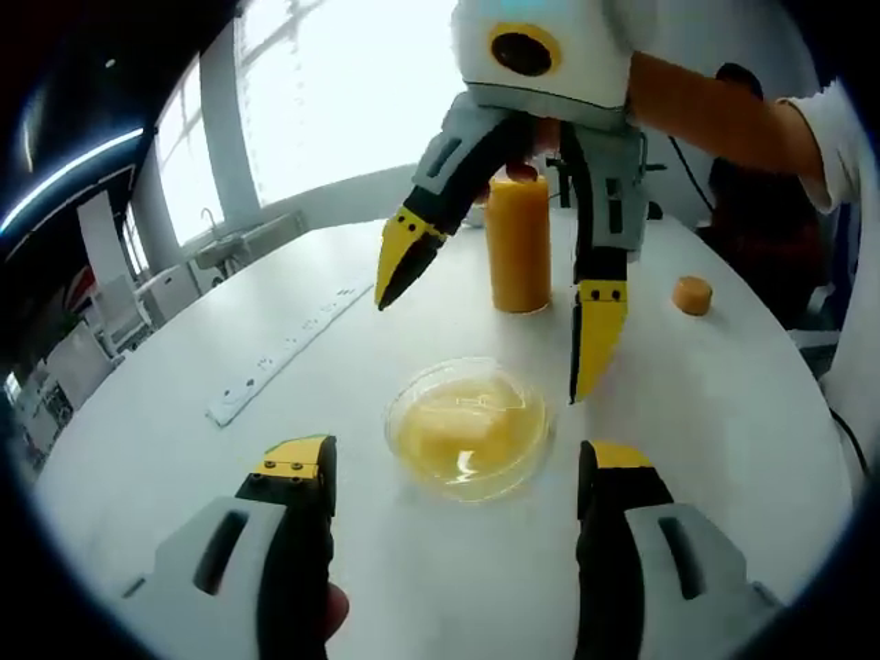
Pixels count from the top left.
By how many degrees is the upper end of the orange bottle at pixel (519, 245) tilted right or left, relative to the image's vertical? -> 0 deg
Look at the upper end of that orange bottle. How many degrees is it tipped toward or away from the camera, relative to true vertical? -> away by 4 deg
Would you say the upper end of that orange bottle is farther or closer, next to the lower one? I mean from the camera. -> closer
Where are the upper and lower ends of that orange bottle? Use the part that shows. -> (518, 177) and (518, 312)
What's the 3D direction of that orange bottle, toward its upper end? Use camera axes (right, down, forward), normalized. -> [-0.11, -0.83, -0.54]
